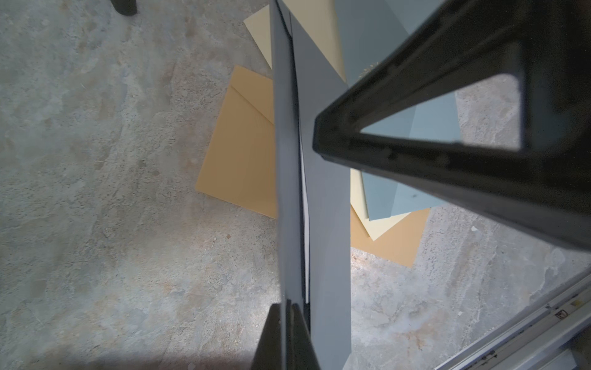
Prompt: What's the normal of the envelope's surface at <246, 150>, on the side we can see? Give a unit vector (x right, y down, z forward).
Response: (0.15, -0.01, -0.99)

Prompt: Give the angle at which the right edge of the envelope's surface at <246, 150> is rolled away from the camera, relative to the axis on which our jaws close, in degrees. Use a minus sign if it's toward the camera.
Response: 6

